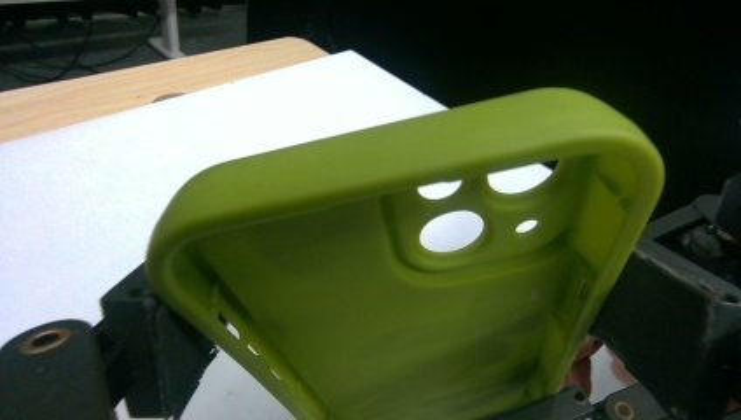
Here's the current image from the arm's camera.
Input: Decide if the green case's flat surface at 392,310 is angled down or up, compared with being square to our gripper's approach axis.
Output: Down
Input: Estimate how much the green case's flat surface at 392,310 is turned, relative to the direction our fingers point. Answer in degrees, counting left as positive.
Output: -8
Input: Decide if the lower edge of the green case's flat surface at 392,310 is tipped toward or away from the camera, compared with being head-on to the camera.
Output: Away
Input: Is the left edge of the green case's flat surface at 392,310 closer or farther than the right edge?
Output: Closer
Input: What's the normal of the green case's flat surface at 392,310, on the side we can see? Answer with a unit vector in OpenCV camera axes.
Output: x=0.13, y=0.60, z=-0.79
